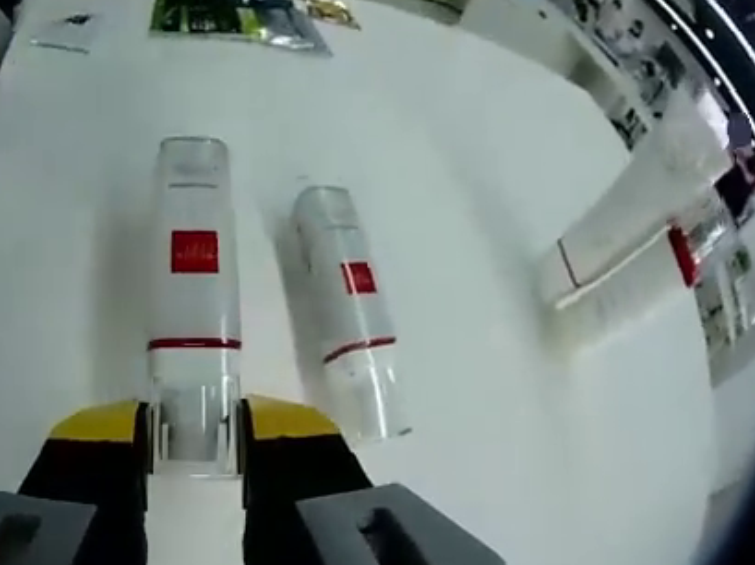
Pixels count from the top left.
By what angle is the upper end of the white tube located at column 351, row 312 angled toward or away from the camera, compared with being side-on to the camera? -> 14 deg away from the camera
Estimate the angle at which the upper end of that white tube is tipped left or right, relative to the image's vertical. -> 12 deg left
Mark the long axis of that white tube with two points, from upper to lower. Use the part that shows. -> column 319, row 184 and column 372, row 441
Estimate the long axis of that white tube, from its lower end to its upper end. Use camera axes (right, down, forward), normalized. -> x=-0.26, y=-0.93, z=0.28
